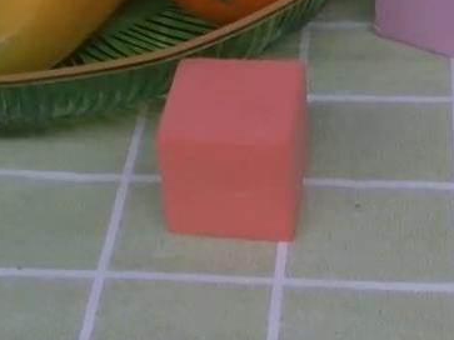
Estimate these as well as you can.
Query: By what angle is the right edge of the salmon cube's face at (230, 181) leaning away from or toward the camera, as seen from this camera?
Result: toward the camera by 11 deg
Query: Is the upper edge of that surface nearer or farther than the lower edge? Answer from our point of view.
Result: nearer
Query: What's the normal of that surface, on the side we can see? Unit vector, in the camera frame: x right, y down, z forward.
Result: x=-0.15, y=0.65, z=-0.74
